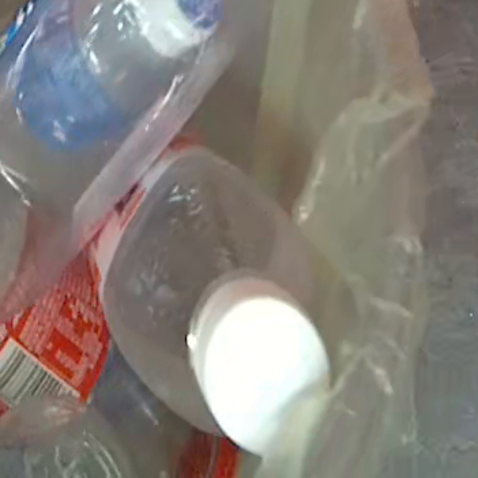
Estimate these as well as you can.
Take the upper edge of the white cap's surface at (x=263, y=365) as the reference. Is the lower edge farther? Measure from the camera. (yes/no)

Yes

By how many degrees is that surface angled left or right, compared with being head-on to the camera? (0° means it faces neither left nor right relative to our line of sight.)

0 deg

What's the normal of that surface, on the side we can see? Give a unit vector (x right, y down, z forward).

(-0.02, 0.08, -1.00)

